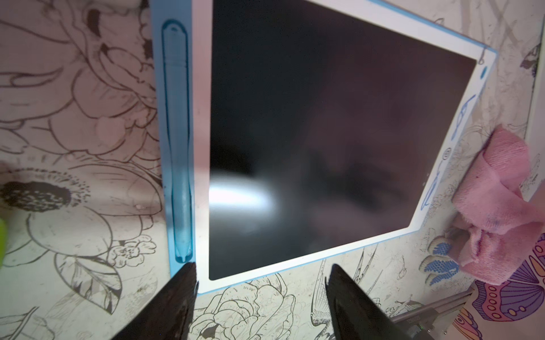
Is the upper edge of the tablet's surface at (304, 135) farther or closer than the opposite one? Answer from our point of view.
closer
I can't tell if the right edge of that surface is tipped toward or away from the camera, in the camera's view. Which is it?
away
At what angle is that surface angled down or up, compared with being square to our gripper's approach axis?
3° up
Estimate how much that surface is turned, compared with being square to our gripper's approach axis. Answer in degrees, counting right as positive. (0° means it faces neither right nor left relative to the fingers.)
22
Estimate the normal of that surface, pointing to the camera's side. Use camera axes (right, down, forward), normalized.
(0.41, 0.39, -0.83)
